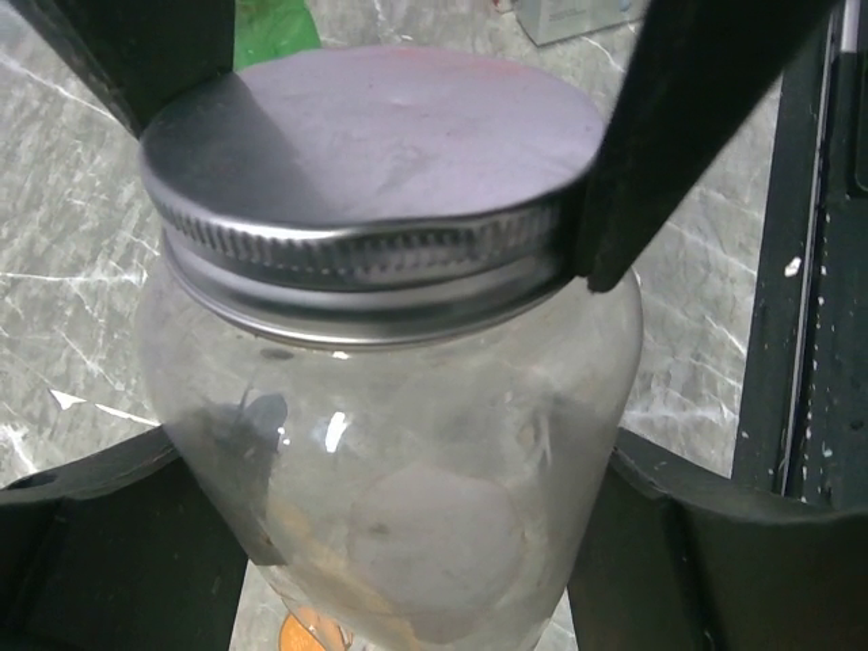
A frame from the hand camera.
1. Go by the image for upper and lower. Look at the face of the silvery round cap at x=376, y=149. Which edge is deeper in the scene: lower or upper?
the upper edge
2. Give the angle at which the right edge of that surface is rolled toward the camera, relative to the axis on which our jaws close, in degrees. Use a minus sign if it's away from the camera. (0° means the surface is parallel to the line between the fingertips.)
2
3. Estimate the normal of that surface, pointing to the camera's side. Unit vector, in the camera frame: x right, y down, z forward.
x=-0.03, y=-0.68, z=-0.73
